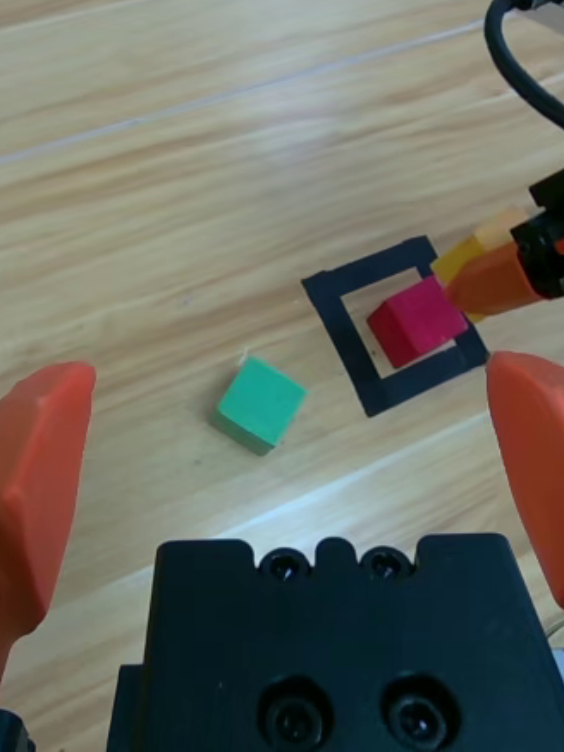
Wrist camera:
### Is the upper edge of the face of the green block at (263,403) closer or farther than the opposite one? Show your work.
Normal (right, down, forward): [0.19, -0.26, -0.95]
Result: Farther.

